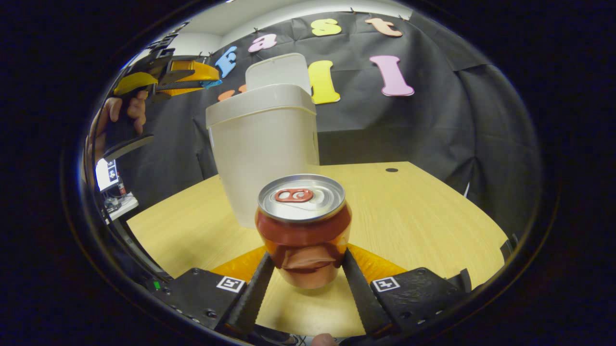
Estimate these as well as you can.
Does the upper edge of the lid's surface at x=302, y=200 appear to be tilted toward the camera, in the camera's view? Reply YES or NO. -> NO
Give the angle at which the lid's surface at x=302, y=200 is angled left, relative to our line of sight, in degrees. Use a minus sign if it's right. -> 8
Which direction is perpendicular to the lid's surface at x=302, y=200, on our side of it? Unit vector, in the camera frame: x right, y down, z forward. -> [-0.07, -0.85, -0.53]
